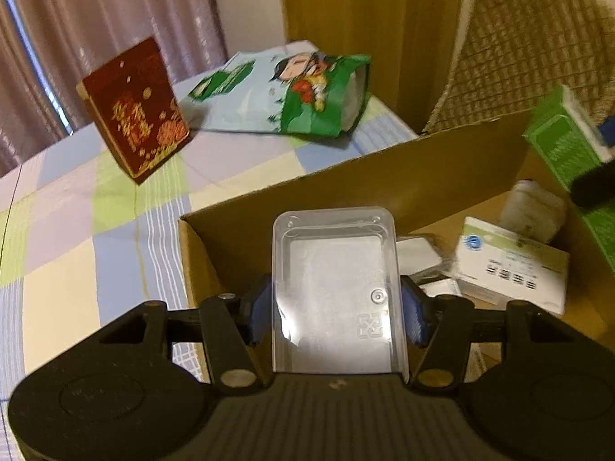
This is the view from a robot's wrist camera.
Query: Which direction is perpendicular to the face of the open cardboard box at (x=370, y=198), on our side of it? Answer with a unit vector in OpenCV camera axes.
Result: (0.32, 0.76, -0.57)
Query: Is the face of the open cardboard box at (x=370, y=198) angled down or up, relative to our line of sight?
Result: Down.
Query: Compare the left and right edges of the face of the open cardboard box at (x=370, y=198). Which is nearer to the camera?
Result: The left edge.
